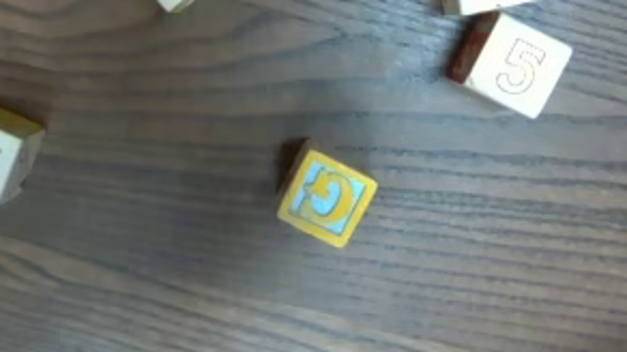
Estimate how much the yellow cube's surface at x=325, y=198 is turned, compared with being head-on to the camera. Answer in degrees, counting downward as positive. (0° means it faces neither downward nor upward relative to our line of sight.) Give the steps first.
Normal (right, down, forward): x=0.02, y=0.22, z=-0.97
Result: 15
